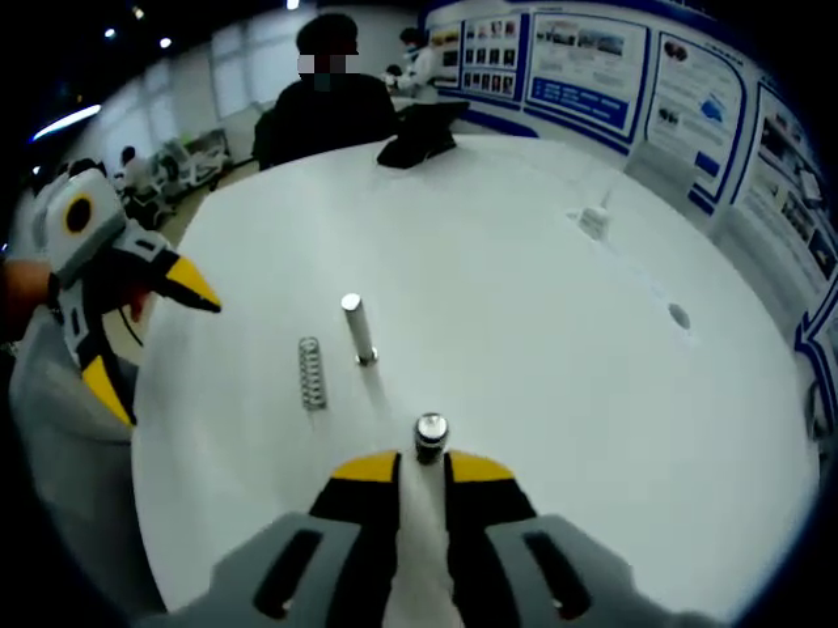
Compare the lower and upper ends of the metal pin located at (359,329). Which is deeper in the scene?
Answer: lower
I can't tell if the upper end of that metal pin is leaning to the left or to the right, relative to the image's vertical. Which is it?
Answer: left
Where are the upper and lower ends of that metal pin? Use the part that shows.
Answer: (349,293) and (369,365)
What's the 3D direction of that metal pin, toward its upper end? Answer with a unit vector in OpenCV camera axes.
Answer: x=-0.01, y=-0.67, z=-0.74
